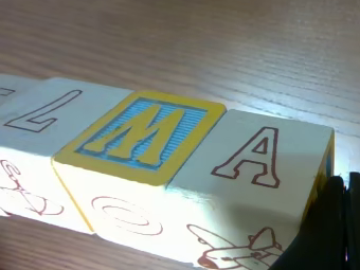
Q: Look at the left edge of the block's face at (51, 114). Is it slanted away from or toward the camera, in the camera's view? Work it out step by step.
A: Normal (right, down, forward): [-0.28, -0.76, -0.59]
Result: Away.
